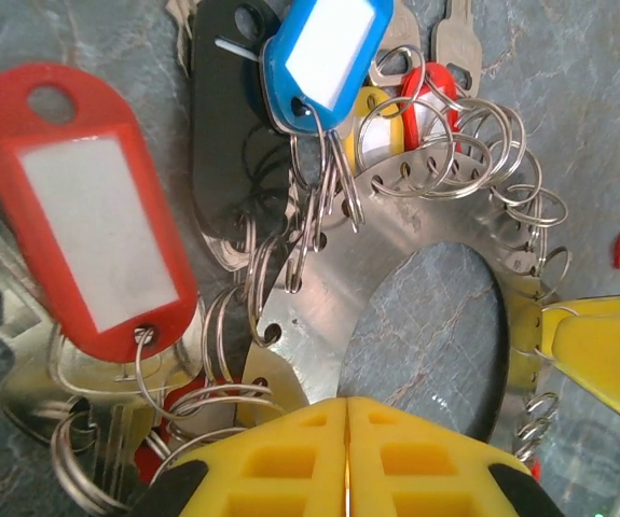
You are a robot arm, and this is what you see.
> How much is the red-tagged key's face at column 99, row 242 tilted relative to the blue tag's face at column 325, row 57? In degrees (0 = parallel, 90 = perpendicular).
3°
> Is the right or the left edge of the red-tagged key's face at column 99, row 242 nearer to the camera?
the left edge
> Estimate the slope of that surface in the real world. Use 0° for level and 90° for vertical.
0°
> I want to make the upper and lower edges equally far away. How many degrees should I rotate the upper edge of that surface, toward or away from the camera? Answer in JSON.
{"turn": "away", "degrees": 5}
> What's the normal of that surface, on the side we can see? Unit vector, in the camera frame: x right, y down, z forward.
[0.59, 0.11, -0.80]
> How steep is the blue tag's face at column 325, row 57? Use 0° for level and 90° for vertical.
3°
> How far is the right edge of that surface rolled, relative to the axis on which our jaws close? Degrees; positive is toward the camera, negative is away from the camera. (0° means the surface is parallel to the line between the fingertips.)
-39
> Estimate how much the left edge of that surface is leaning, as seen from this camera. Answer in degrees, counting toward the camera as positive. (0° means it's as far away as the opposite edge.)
37
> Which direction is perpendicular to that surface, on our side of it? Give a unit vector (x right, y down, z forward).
[0.55, 0.08, -0.83]
